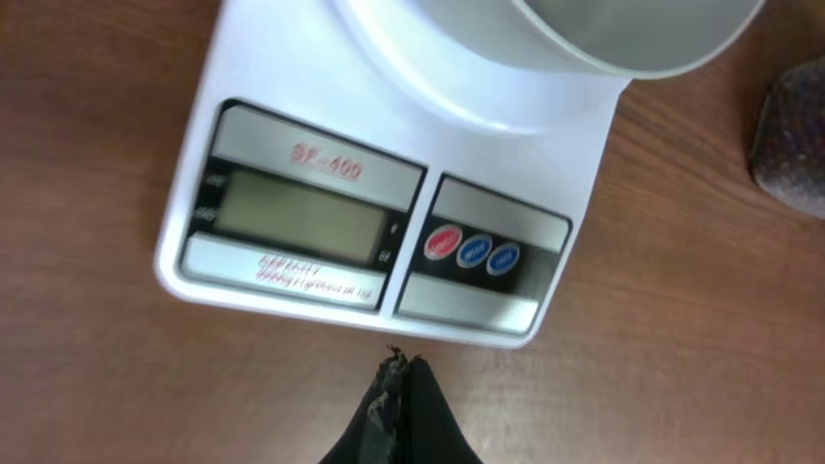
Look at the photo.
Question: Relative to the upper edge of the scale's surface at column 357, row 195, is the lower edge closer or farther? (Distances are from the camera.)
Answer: farther

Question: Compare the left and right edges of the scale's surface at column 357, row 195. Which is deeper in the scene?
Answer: right

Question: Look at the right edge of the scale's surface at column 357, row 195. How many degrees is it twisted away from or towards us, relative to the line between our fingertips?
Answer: away by 23 degrees

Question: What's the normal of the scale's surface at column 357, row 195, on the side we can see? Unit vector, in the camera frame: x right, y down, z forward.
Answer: (0.38, 0.24, -0.89)

